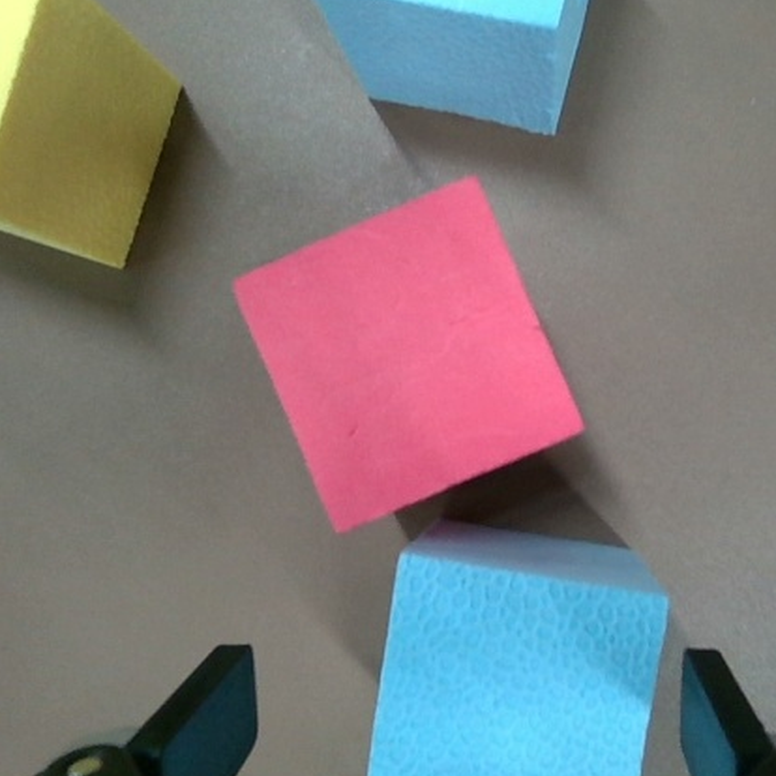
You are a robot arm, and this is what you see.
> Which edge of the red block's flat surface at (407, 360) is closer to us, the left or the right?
Right.
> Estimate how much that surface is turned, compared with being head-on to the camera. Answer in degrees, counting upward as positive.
5
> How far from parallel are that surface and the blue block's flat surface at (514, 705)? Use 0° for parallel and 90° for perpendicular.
1°.
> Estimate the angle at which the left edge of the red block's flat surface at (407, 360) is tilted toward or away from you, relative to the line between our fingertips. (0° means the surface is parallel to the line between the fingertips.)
Away by 3°.
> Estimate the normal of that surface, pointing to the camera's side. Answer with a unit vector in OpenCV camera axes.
[-0.22, -0.04, -0.97]
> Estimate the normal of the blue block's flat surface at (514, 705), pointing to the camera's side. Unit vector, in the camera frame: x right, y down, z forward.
[-0.22, -0.05, -0.97]
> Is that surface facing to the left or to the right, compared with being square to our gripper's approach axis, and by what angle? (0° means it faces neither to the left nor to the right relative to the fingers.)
Left by 3°.
